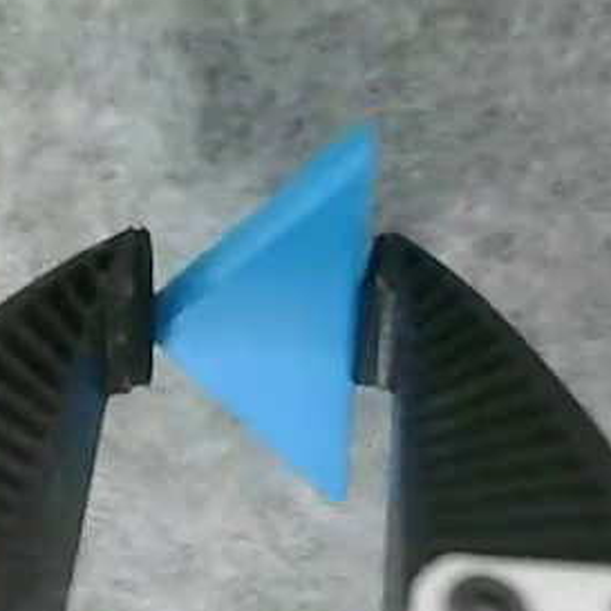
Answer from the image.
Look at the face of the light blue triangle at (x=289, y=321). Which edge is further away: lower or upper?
Lower
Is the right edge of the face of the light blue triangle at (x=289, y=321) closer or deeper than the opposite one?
Deeper
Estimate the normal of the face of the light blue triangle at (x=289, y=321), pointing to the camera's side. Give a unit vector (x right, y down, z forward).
[0.12, 0.68, -0.72]
